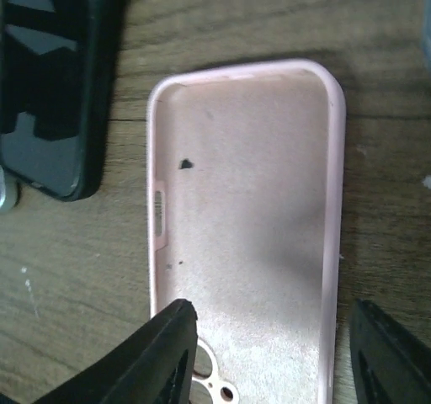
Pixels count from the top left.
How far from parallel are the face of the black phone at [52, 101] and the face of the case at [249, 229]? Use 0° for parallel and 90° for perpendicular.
1 deg

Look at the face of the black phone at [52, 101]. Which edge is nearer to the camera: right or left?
right

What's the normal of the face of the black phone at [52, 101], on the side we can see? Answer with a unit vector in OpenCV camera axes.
x=-0.57, y=0.09, z=-0.82

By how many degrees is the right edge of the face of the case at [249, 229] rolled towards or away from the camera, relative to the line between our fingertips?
towards by 24 deg

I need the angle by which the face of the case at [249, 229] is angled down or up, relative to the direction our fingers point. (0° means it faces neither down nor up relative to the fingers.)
up by 20 deg

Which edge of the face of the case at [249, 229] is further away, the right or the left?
left

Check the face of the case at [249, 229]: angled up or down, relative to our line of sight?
down

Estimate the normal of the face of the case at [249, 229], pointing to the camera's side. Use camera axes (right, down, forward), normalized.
x=-0.56, y=0.07, z=-0.83

